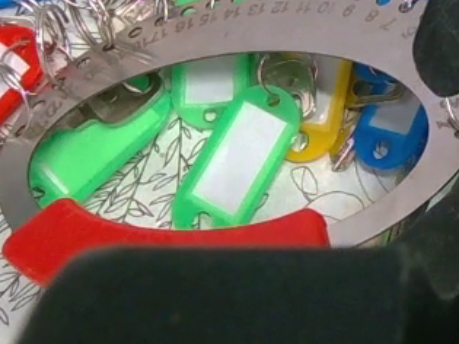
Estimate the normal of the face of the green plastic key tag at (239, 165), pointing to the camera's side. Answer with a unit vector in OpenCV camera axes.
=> [-0.28, -0.07, -0.96]
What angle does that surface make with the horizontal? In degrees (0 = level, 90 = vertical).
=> 7 degrees.
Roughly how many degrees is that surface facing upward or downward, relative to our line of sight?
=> Up by 4 degrees.
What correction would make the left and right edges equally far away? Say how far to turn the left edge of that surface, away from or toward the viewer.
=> Turn it toward the viewer by 15 degrees.
